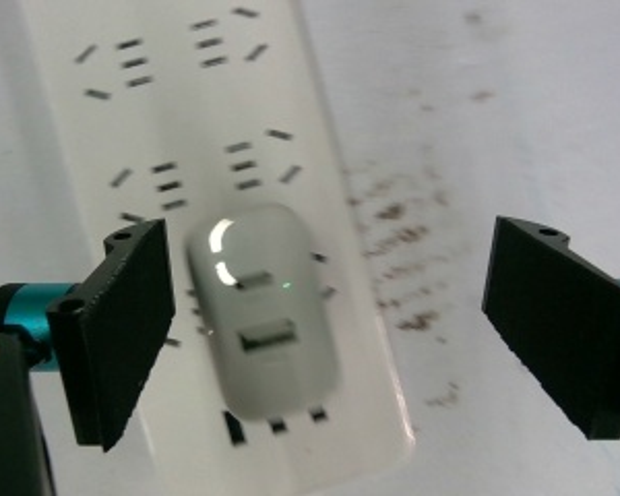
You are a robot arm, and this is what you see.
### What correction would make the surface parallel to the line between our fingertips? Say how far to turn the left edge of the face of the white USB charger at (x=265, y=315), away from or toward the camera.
Turn it 4° away from the camera

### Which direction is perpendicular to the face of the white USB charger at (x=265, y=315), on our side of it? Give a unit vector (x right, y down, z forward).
x=0.13, y=-0.01, z=-0.99

